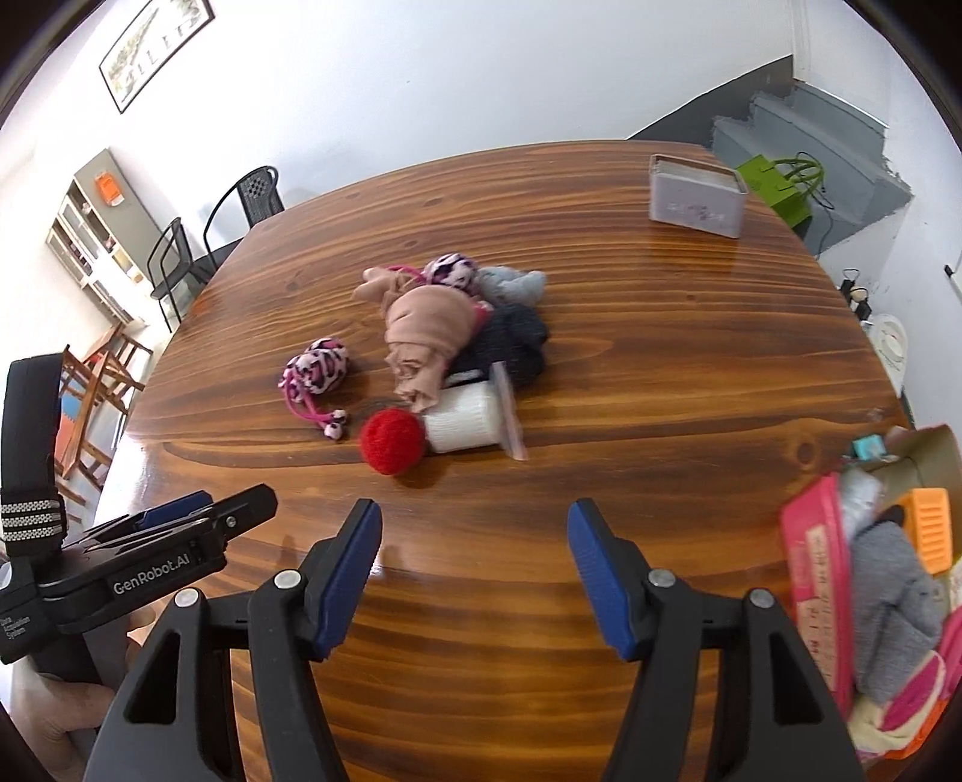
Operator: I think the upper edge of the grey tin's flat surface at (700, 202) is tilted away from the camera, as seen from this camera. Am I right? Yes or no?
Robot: No.
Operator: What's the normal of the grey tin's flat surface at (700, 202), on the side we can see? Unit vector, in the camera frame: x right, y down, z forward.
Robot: (-0.42, 0.77, -0.49)
